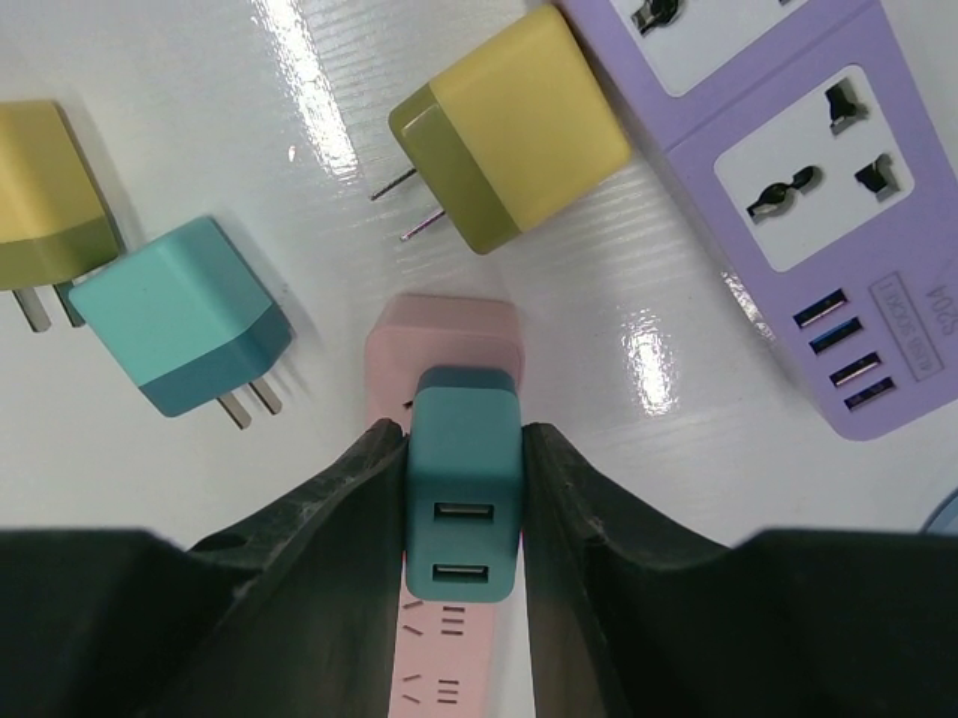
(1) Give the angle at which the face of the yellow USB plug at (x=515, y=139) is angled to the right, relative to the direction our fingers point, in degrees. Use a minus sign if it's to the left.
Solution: -2
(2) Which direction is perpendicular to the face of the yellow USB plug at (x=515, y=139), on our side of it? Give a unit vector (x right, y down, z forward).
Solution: [-0.02, 0.46, -0.89]
